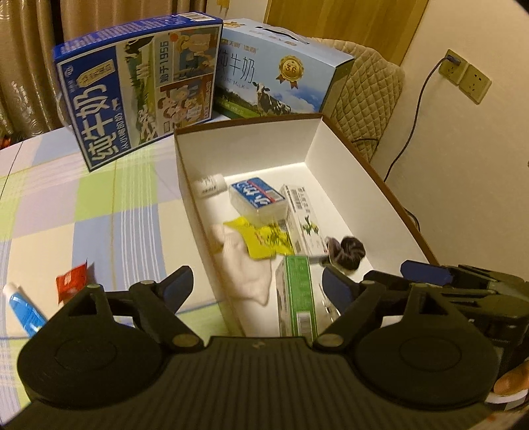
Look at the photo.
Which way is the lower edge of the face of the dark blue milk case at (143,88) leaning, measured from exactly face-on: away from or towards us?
away
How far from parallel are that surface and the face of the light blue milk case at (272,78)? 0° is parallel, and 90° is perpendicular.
75°
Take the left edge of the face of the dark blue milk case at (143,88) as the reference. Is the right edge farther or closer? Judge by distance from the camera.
farther
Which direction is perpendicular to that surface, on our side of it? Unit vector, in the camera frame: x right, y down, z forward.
[0.66, 0.69, -0.30]
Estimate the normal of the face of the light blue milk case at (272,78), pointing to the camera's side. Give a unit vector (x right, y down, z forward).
[-0.52, 0.63, -0.58]
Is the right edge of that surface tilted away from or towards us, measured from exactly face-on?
towards
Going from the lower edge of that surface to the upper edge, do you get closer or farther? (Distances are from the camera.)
closer
